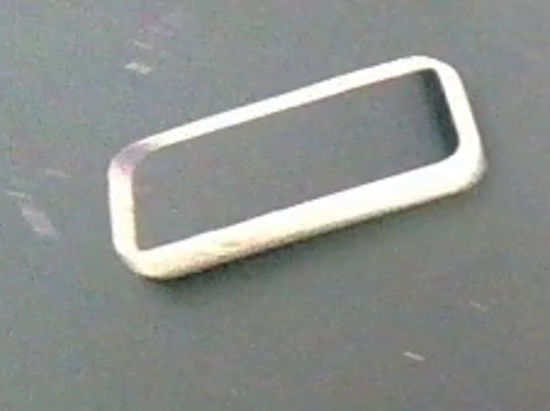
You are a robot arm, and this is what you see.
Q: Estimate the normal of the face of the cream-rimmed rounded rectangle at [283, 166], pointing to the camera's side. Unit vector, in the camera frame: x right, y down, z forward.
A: (-0.38, -0.71, -0.59)
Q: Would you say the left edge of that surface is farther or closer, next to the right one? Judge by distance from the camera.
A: Farther
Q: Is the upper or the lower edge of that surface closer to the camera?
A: Lower
